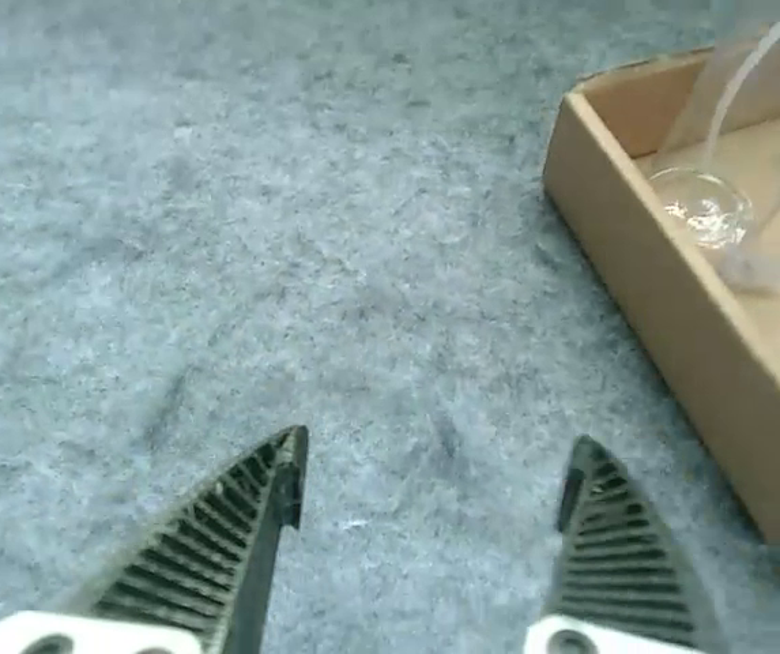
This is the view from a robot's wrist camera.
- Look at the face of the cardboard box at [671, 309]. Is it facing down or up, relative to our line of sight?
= Down
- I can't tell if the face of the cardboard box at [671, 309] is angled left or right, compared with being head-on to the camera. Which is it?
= Left
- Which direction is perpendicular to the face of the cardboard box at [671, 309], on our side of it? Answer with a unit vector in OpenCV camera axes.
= x=-0.94, y=0.30, z=-0.16
